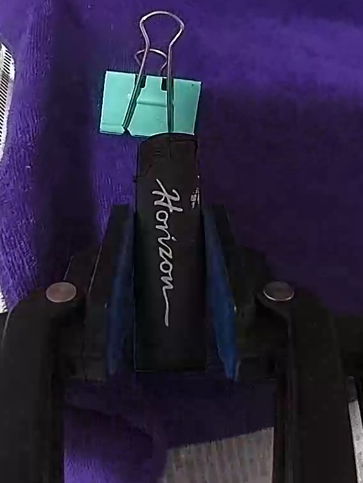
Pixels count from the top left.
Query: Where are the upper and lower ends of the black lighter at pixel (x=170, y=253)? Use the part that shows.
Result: (x=167, y=131) and (x=173, y=372)
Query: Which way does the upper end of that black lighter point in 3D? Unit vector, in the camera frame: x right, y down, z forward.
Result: (-0.03, -0.98, 0.18)
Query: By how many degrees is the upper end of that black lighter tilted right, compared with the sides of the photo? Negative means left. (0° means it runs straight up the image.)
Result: -1
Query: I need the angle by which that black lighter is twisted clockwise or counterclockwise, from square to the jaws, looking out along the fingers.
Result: counterclockwise by 1 degree
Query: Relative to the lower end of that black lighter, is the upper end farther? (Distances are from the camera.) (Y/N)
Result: Y
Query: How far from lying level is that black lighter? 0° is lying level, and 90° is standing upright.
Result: 4 degrees
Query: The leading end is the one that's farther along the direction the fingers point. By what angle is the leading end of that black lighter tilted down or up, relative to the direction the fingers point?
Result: up by 46 degrees
